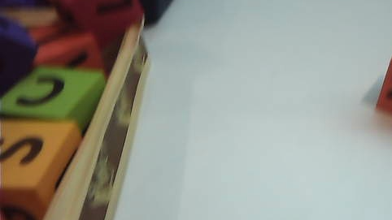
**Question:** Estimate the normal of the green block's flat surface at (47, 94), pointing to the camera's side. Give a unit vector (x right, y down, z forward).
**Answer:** (-0.09, -0.77, -0.64)

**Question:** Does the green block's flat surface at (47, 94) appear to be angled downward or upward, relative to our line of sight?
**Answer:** Up.

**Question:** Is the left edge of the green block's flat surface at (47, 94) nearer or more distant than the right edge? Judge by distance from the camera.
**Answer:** More distant.

